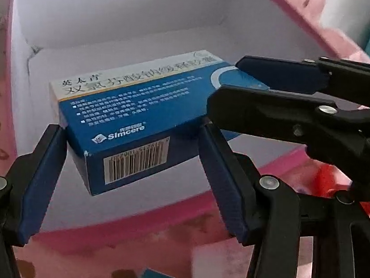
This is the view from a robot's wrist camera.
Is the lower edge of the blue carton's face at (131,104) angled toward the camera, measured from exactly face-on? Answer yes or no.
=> yes
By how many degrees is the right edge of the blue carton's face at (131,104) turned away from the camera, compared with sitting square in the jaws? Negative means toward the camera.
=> 2
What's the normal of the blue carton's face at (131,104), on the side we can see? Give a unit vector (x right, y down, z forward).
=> [0.17, -0.67, -0.72]
